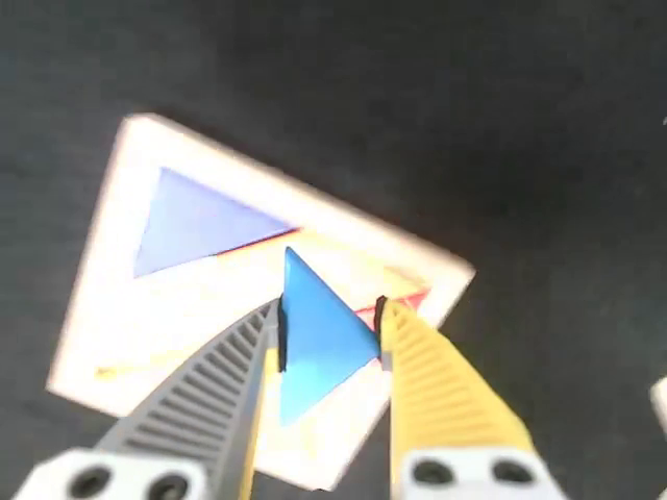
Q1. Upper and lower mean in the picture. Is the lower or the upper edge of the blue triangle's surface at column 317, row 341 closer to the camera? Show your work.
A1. Normal (right, down, forward): (-0.04, 0.16, -0.99)
Result: Upper

